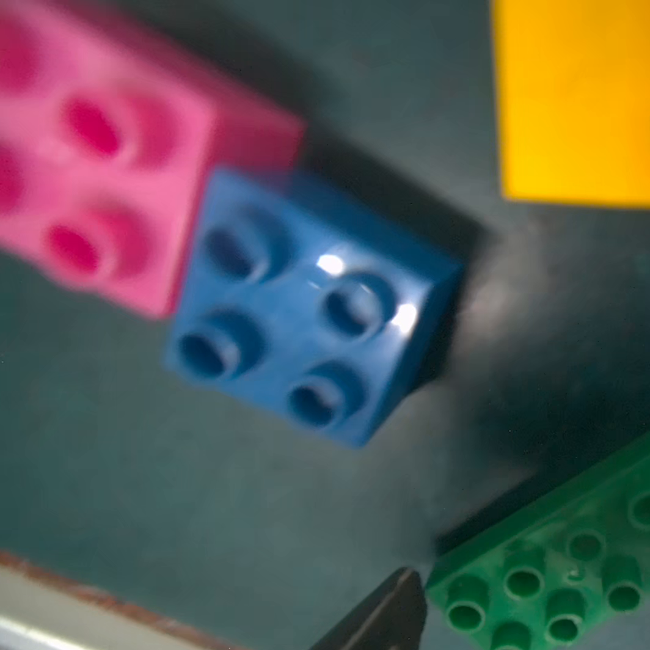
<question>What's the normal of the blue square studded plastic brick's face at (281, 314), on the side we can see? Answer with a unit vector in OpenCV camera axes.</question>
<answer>(-0.44, 0.27, -0.86)</answer>
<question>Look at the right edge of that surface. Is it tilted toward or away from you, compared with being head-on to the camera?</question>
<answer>Toward me.</answer>
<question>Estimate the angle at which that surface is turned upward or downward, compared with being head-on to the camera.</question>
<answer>17° downward.</answer>
